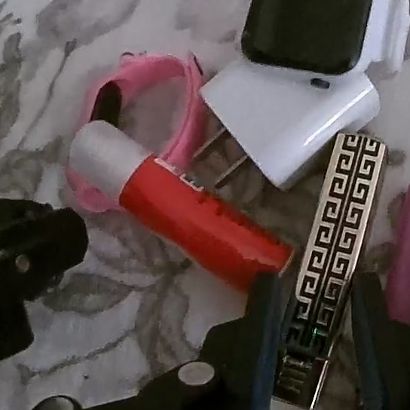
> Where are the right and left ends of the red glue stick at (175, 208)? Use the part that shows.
(278, 277) and (75, 134)
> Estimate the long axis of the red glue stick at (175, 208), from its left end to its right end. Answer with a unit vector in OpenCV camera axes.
[0.81, 0.55, -0.21]
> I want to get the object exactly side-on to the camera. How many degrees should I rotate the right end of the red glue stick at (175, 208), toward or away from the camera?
turn it 16° away from the camera
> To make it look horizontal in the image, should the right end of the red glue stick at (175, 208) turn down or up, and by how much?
turn it 35° up
